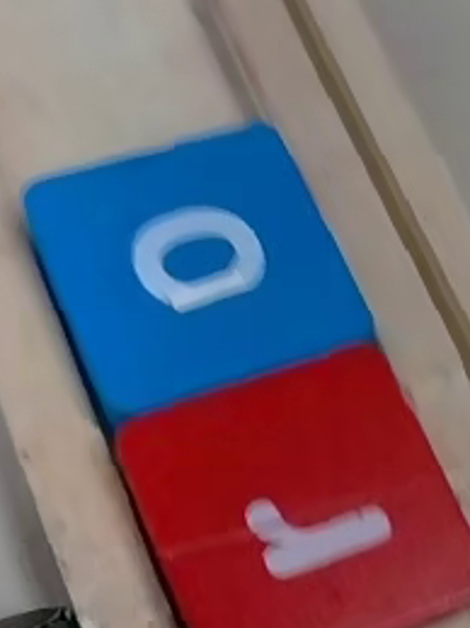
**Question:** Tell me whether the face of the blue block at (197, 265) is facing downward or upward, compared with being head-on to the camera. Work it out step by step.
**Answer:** Normal (right, down, forward): (0.00, -0.55, -0.83)
Result: up

